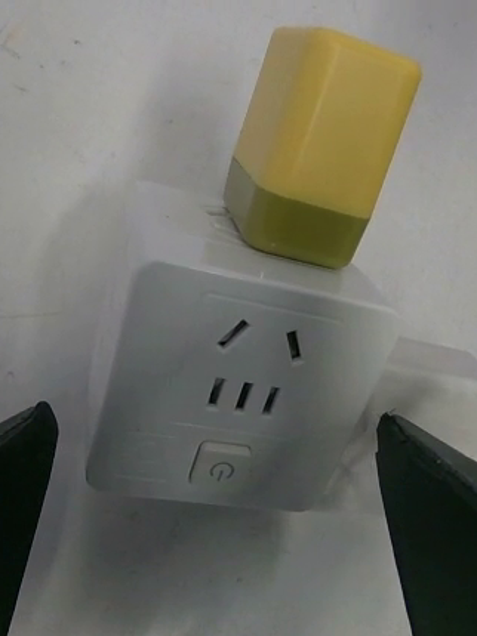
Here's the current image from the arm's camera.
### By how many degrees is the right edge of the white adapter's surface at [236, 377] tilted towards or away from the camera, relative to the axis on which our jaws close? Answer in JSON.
{"direction": "away", "degrees": 11}

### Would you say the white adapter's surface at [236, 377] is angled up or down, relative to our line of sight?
down

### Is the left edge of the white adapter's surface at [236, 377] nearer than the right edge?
yes

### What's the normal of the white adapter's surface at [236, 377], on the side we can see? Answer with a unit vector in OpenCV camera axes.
(0.18, 0.42, -0.89)

